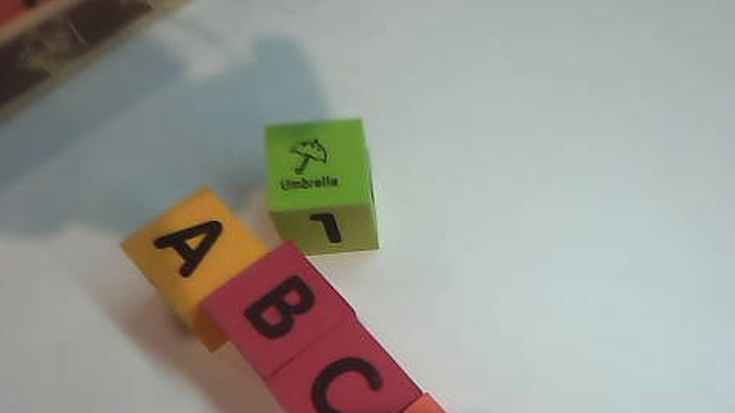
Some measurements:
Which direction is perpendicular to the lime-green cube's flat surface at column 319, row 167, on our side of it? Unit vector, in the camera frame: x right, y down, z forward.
(-0.09, -0.51, -0.86)
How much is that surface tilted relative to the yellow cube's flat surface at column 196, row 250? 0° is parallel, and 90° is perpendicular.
0 degrees
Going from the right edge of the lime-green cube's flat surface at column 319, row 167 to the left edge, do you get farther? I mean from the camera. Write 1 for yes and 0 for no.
1
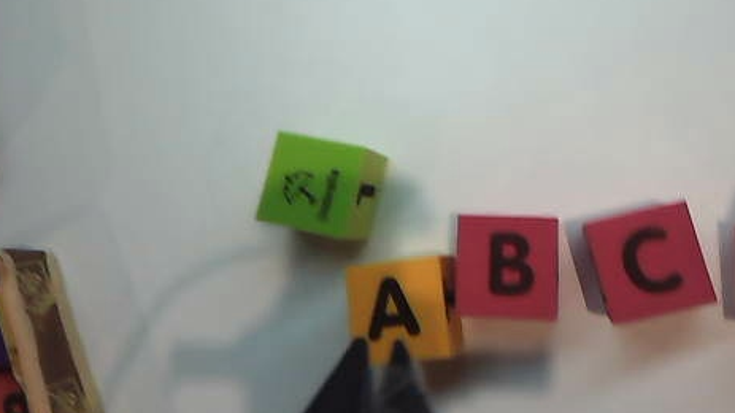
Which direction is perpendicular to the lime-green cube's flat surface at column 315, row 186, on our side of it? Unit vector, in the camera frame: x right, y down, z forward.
(-0.27, -0.06, -0.96)
